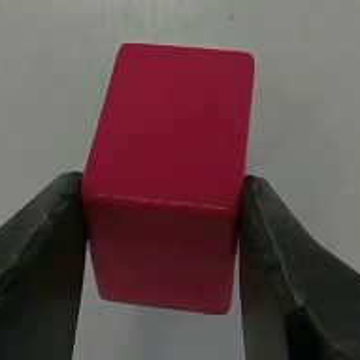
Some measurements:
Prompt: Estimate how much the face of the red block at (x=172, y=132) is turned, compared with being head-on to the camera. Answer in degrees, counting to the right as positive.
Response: -3

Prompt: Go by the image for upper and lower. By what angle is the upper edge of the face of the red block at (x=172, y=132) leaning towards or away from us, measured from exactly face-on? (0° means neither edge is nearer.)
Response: away from us by 37°

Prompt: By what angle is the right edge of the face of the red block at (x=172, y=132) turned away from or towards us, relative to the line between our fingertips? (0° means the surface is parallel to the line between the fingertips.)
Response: towards us by 1°

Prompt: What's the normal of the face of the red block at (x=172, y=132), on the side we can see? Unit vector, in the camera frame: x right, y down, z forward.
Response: (-0.03, -0.56, -0.83)

